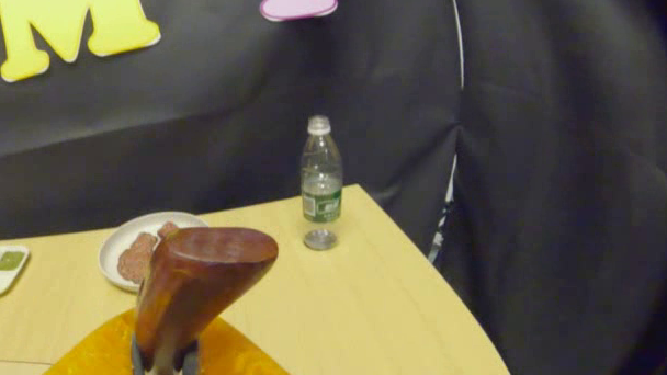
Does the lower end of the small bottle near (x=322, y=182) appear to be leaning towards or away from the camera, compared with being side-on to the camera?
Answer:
Away.
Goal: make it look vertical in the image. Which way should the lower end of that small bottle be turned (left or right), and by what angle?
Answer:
Turn it left by 1°.
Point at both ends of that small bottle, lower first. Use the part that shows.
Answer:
(x=320, y=249) and (x=318, y=115)
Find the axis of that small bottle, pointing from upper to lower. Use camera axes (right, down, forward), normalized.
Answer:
[0.00, 0.94, 0.35]
